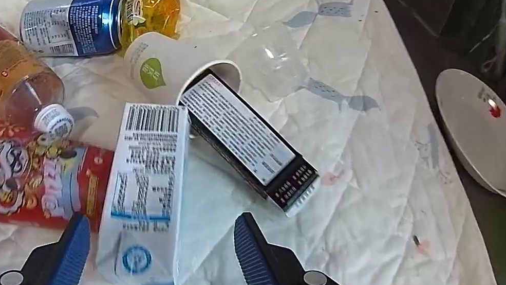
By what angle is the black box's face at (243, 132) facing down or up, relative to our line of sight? Up by 26°.
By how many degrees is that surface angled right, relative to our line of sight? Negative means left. 10
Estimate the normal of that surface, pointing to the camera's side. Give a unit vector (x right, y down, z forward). x=0.19, y=-0.40, z=-0.89
